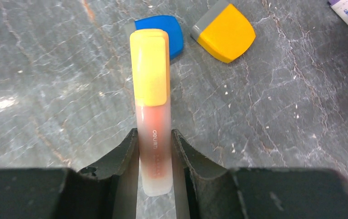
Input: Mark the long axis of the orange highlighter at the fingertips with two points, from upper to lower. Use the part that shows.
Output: column 148, row 29 and column 158, row 195
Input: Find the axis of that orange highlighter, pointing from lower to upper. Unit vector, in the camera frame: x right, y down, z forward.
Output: [-0.02, -0.94, -0.33]
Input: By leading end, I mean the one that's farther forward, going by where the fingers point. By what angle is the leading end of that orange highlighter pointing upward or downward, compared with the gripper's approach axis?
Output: Up by 59°.
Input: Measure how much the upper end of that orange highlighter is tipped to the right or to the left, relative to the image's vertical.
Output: Left by 4°.
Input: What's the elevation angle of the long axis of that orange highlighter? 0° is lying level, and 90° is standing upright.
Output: 20°.
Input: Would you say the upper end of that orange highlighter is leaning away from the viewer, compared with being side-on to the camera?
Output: No.
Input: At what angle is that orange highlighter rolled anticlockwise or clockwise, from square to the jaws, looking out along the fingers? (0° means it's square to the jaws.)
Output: Anticlockwise by 3°.
